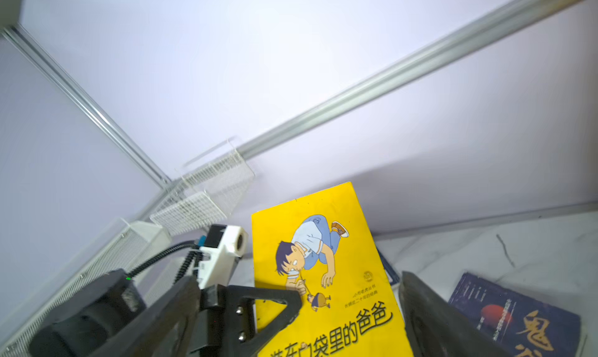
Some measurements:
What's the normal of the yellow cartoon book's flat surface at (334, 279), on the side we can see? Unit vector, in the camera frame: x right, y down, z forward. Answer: x=-0.21, y=-0.57, z=-0.80
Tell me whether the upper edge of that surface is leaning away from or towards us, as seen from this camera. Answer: Away from us
